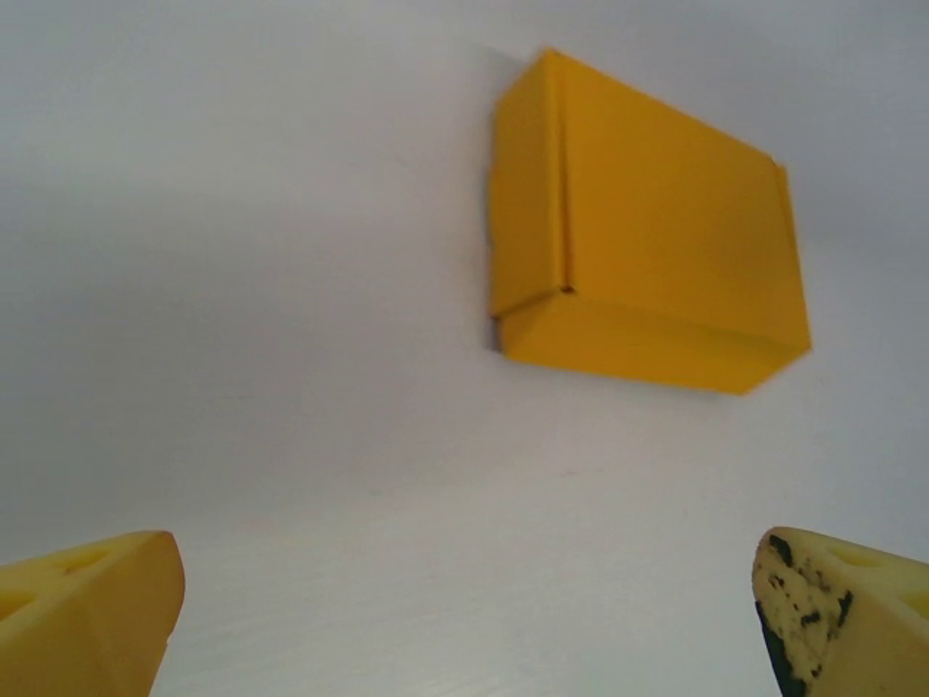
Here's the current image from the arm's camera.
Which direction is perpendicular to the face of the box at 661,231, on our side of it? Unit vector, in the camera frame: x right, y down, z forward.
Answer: (0.48, -0.23, -0.85)
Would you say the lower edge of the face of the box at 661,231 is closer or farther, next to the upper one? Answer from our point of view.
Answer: Closer
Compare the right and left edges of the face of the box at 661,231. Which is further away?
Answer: Right
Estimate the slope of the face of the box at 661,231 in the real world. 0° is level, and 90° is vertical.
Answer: 1°
